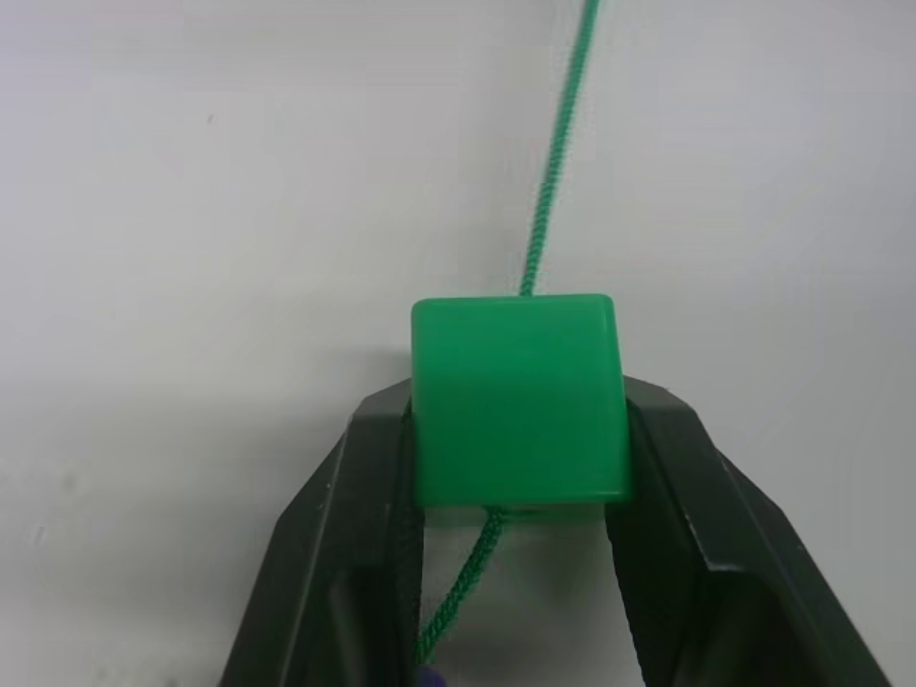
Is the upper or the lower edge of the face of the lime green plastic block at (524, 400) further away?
Upper
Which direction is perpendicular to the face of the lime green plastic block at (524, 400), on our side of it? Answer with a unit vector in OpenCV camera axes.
x=-0.06, y=-0.34, z=-0.94
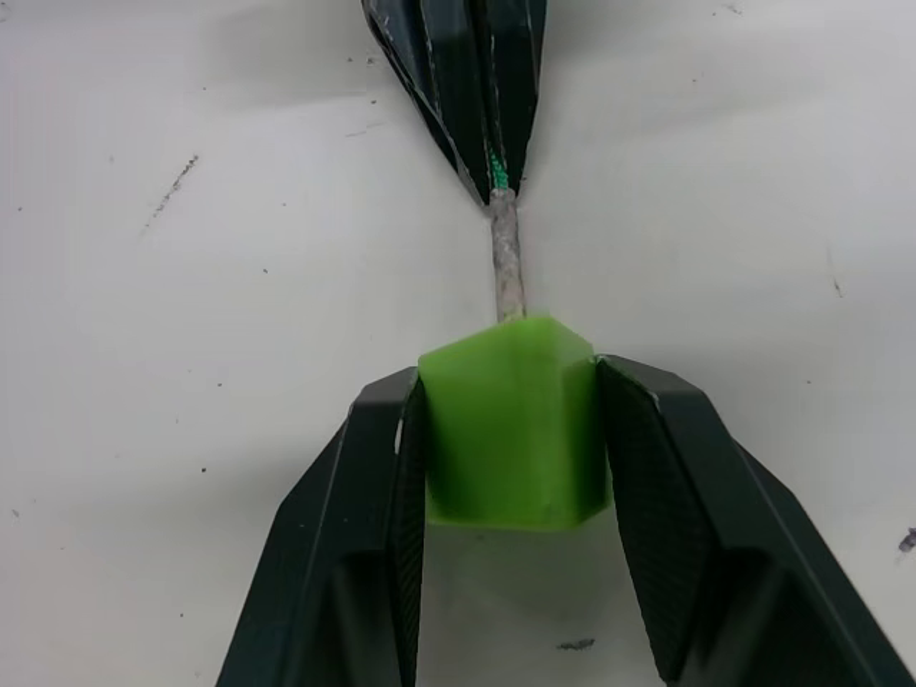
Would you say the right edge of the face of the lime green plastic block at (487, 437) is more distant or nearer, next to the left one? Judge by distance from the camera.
Nearer
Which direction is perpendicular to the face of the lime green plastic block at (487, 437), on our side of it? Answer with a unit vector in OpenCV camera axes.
x=-0.65, y=-0.05, z=-0.75
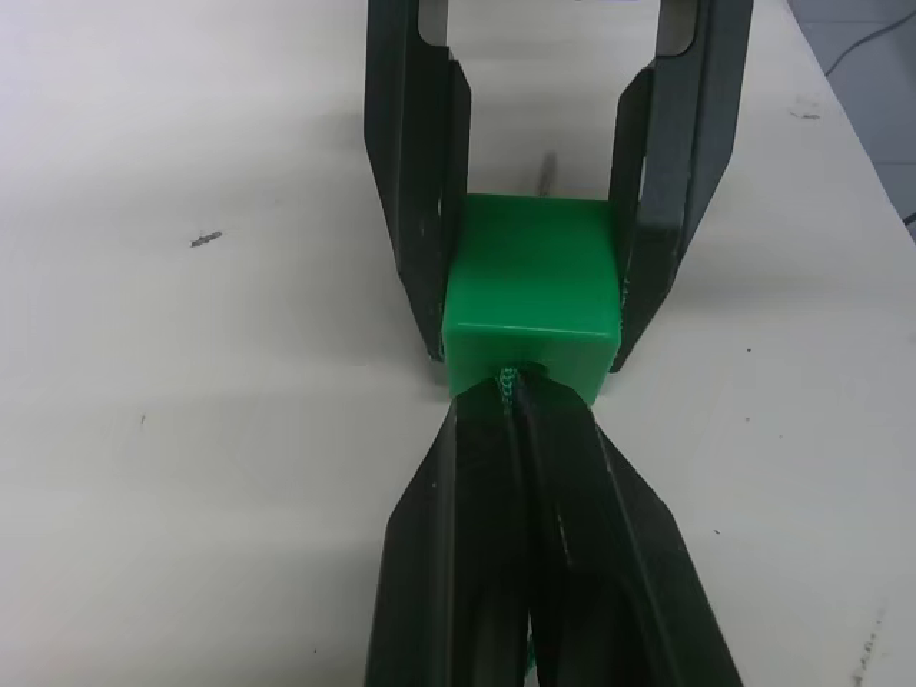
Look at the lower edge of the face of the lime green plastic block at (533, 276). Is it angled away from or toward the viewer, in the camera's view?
Toward
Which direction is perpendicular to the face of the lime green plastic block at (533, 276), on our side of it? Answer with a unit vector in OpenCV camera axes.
x=-0.04, y=-0.51, z=-0.86
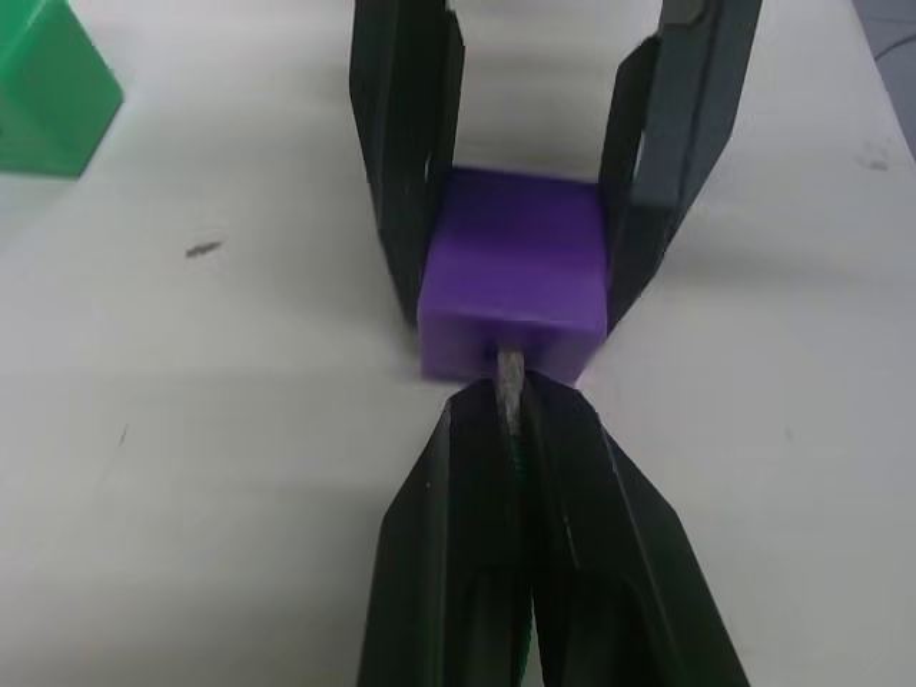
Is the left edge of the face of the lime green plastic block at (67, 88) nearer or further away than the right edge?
Nearer
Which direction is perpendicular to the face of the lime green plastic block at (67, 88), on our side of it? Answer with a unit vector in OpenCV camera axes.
x=0.99, y=0.07, z=-0.10
